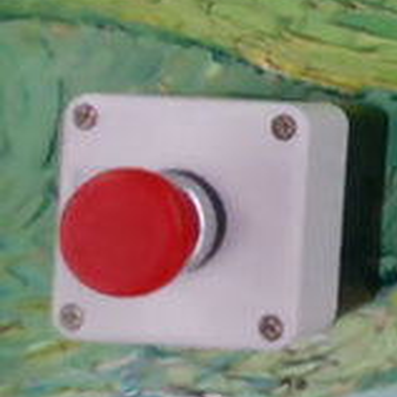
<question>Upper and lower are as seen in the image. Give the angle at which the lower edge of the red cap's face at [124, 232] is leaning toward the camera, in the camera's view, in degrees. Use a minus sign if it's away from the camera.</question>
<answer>-4</answer>
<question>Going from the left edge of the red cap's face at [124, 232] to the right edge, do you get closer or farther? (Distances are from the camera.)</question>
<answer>Closer.</answer>
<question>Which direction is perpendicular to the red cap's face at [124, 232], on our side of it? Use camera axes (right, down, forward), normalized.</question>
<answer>(-0.38, 0.04, -0.92)</answer>
